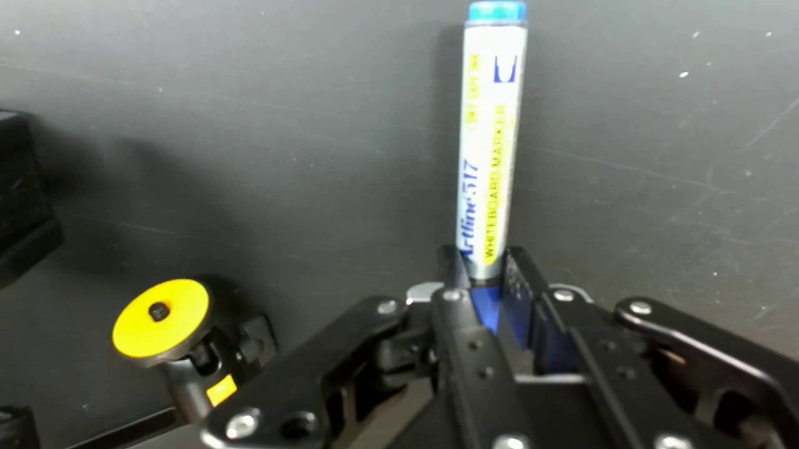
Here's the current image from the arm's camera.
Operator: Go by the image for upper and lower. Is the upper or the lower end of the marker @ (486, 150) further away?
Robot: lower
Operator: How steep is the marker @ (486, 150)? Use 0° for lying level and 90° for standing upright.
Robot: 0 degrees
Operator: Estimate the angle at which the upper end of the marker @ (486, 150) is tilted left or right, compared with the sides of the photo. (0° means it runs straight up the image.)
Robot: right by 4 degrees
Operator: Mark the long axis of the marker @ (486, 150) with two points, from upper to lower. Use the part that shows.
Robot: (496, 1) and (478, 285)
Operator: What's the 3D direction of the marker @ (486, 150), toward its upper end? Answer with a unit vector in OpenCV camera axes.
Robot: (-0.01, -0.92, -0.39)
